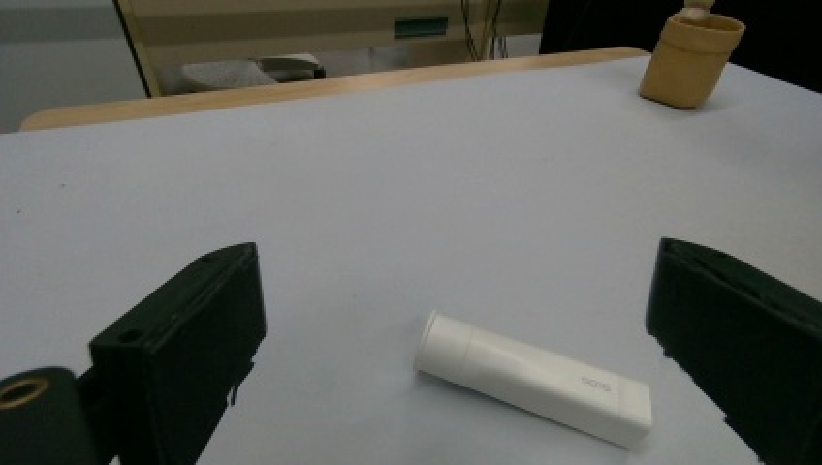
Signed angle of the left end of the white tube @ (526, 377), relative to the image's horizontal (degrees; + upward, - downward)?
20
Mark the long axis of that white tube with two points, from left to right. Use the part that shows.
(422, 338) and (651, 423)
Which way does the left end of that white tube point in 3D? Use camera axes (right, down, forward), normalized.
[-0.94, -0.32, 0.14]
